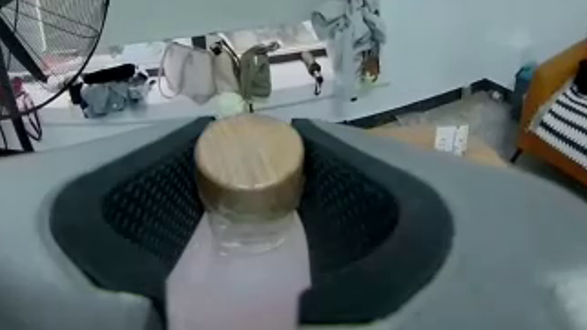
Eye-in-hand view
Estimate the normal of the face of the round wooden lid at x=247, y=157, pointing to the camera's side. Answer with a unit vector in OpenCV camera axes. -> [0.06, -0.50, -0.86]
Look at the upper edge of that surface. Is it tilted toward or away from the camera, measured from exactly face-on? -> away from the camera
